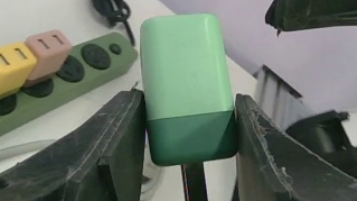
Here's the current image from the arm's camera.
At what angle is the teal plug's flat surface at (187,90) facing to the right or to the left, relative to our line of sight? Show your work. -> Normal (right, down, forward): [0.02, -0.16, -0.99]
Result: 2° to the right
